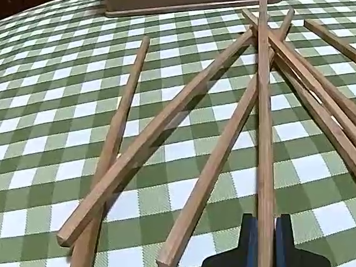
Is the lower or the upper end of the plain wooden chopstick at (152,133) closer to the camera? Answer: Lower.
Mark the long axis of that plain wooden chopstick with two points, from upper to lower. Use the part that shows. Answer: (252,29) and (59,243)
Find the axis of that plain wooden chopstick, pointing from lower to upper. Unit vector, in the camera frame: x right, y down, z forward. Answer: [0.47, -0.56, 0.68]
